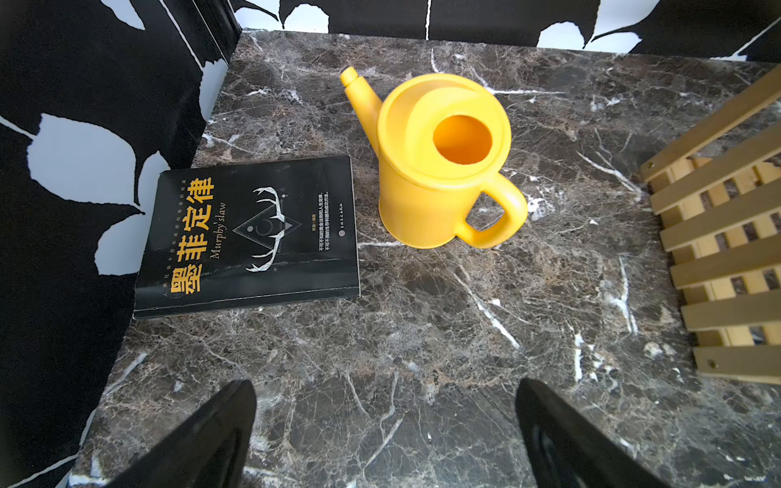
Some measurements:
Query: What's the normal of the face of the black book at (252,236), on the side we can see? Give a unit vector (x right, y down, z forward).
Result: [0.03, -0.35, -0.94]
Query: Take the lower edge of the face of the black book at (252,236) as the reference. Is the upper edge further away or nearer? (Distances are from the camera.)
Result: further away
